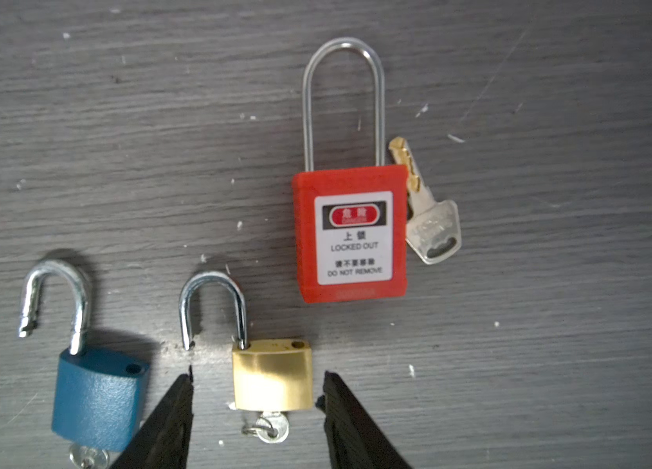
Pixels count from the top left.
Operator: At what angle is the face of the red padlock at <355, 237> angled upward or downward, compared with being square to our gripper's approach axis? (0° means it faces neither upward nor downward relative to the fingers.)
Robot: Up by 17°
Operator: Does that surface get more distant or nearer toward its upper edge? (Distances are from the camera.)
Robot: Nearer
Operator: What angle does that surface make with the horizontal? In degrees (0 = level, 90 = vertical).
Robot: 1°
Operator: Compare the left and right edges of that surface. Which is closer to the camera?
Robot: Left
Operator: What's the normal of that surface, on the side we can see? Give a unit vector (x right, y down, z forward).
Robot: [0.23, 0.15, -0.96]
